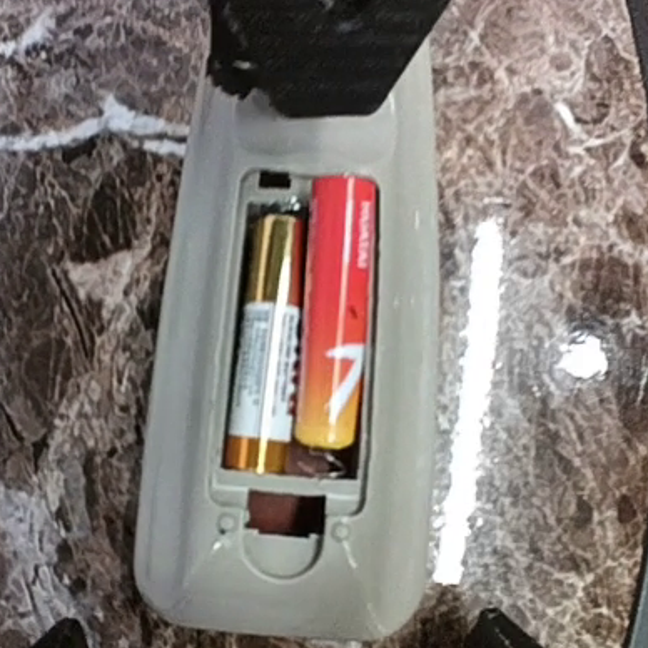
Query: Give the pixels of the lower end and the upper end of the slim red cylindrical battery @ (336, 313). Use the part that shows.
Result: (325, 448) and (345, 177)
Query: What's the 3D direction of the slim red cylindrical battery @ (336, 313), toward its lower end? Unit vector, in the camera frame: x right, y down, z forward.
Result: (-0.08, 0.99, -0.11)
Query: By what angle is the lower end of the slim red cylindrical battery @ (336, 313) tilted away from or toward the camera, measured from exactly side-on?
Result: 8 degrees toward
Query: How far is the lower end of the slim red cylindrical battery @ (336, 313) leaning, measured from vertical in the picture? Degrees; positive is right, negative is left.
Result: -4
